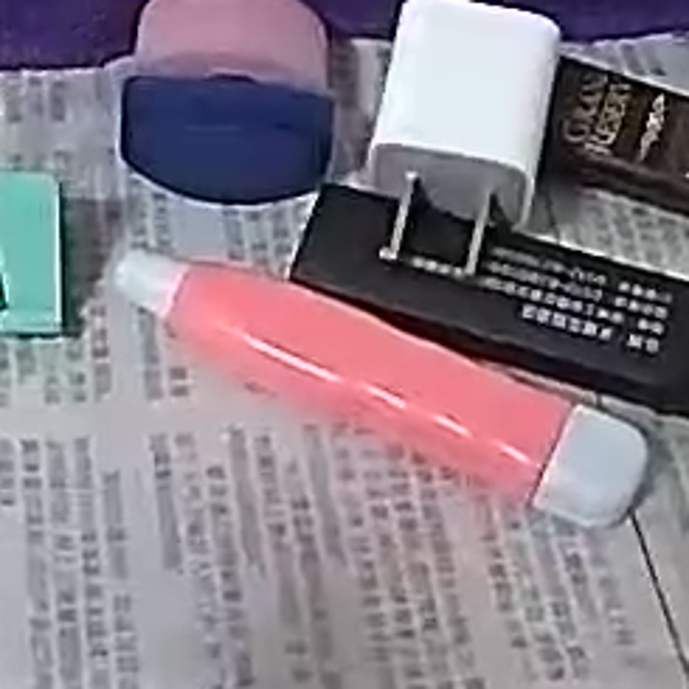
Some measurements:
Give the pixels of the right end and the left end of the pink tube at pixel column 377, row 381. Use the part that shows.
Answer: column 641, row 493 and column 115, row 265
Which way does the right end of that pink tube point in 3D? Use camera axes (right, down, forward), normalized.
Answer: [0.90, 0.39, -0.17]
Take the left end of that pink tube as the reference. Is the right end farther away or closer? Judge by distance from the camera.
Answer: closer
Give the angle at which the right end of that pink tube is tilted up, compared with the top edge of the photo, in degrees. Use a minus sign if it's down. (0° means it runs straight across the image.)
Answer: -23
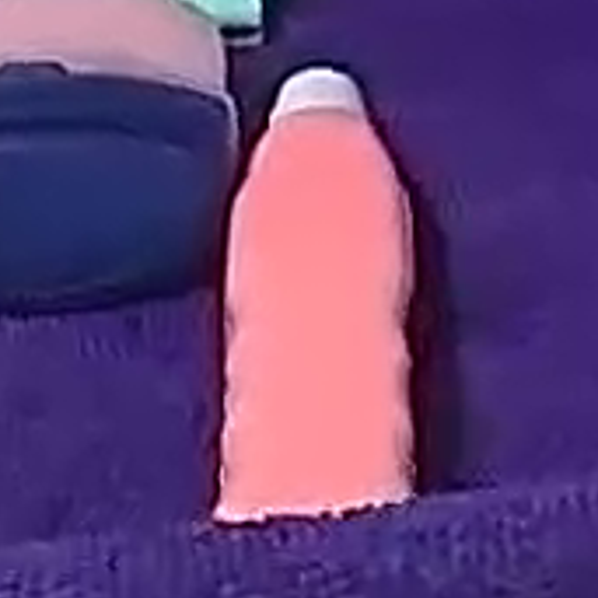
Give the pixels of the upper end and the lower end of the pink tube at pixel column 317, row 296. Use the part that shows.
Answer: column 329, row 68 and column 305, row 525
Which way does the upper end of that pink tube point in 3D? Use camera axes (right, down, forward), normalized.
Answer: [0.03, -0.57, 0.82]
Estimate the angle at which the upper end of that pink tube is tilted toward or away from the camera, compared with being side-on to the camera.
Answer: away from the camera by 56 degrees
